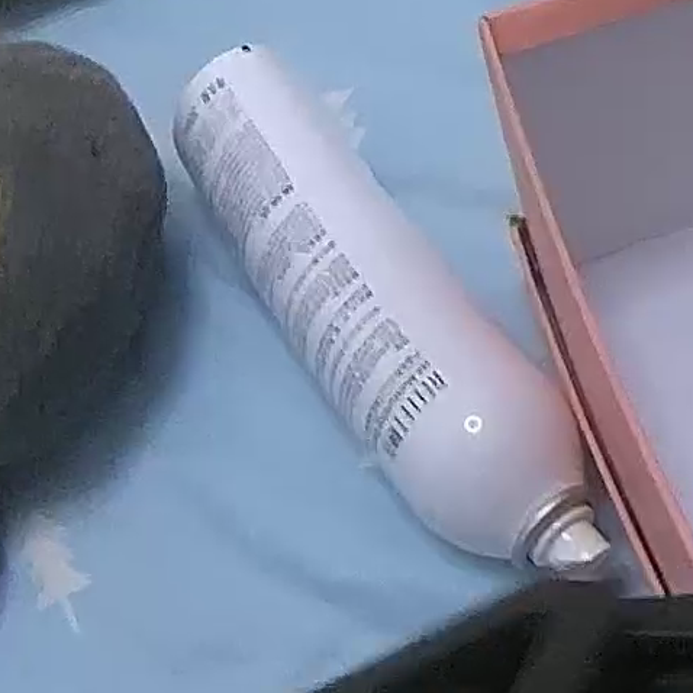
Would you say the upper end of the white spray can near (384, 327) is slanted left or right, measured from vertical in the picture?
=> left
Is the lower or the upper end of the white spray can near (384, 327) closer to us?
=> the lower end
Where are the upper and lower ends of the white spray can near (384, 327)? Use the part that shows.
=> (210, 60) and (589, 575)
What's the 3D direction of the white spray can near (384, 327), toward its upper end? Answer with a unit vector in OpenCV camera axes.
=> [-0.51, -0.67, 0.54]
